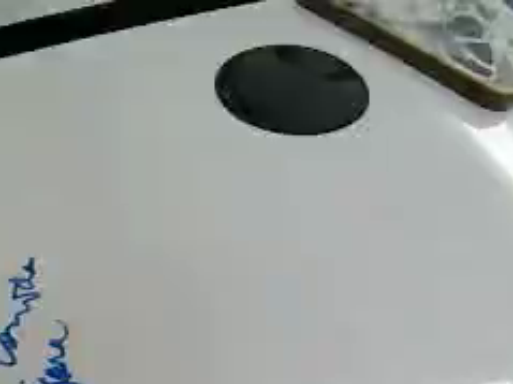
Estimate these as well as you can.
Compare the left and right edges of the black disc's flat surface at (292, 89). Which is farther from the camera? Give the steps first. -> Normal (right, down, forward): (0.29, -0.76, -0.58)
Result: right
